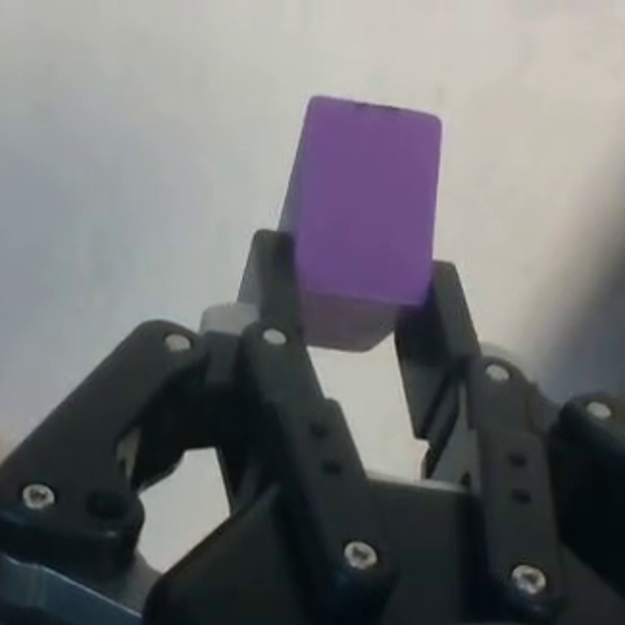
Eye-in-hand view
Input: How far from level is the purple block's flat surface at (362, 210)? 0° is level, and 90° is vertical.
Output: 52 degrees
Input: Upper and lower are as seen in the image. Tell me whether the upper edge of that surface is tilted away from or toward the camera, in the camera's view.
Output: Away from the camera
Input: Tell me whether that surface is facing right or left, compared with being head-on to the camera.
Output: Right
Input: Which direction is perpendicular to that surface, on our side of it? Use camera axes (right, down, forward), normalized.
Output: [0.19, -0.39, -0.90]
